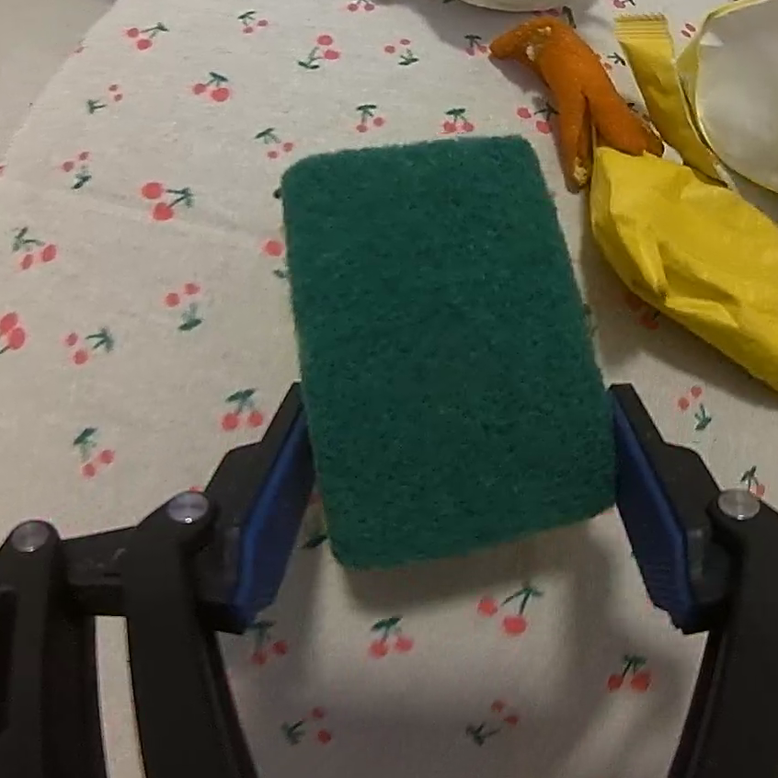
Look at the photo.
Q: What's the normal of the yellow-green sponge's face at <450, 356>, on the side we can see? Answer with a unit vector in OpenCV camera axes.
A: (0.04, -0.12, -0.99)
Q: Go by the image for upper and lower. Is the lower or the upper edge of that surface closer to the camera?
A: The lower edge
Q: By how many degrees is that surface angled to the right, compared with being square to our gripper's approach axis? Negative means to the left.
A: 10
